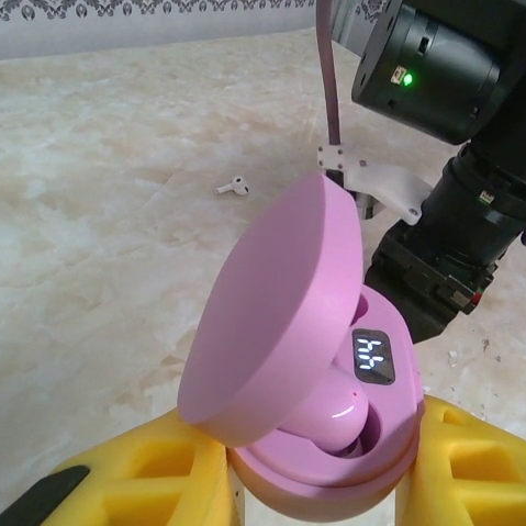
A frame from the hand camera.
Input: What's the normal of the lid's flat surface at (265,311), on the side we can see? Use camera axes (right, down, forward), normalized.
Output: (-0.80, -0.51, -0.30)
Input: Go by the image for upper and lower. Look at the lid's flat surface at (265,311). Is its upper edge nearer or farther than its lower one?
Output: farther
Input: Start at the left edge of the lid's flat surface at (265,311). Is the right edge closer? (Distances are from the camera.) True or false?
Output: true
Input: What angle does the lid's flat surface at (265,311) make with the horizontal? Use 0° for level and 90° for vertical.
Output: 65°
